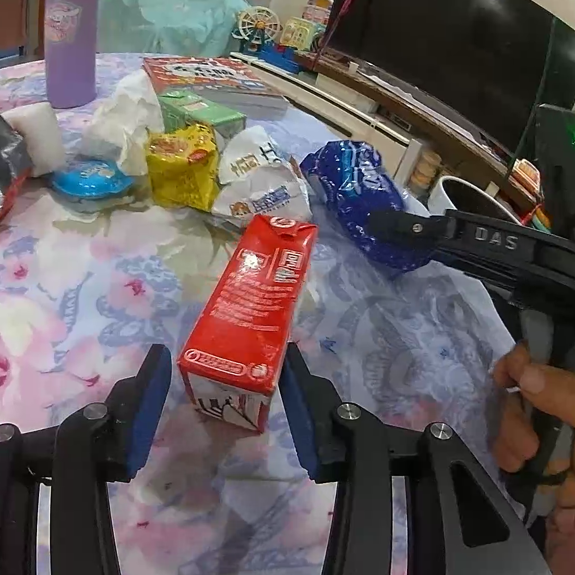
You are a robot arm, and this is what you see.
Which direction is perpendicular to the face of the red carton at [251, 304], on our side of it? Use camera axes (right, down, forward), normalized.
x=0.11, y=-0.65, z=-0.75
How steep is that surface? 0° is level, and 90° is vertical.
13 degrees
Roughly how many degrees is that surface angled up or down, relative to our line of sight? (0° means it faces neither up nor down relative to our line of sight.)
up by 37 degrees
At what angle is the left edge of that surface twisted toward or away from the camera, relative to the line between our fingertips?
away by 4 degrees
